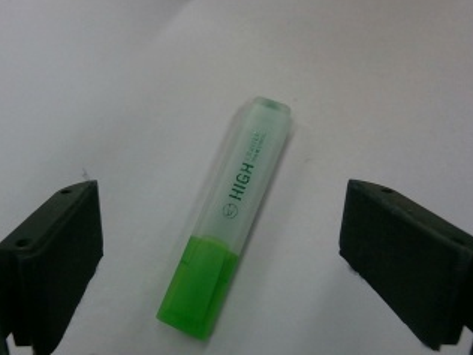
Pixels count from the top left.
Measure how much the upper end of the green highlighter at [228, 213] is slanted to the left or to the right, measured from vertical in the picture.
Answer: to the right by 21°
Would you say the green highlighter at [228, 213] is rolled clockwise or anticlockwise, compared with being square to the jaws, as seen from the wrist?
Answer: clockwise
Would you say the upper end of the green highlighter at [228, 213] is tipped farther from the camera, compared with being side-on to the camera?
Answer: yes
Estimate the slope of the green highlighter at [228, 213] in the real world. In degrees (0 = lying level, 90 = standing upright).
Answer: 1°
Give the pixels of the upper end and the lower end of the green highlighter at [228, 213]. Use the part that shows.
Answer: [272, 100] and [182, 330]
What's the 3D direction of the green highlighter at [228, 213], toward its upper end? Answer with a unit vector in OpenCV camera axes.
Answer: (0.35, -0.88, 0.31)
